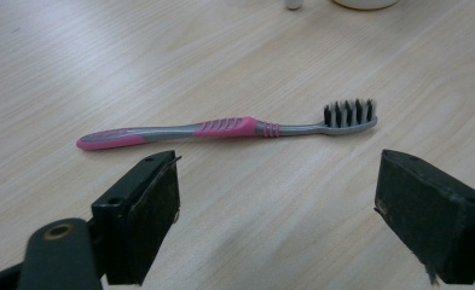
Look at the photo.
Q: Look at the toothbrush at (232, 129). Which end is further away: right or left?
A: left
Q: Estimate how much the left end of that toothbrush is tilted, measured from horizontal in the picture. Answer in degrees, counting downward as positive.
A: 3
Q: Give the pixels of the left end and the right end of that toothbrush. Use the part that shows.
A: (75, 139) and (376, 121)
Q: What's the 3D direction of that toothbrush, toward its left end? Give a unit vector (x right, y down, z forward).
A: [-0.99, 0.05, 0.14]
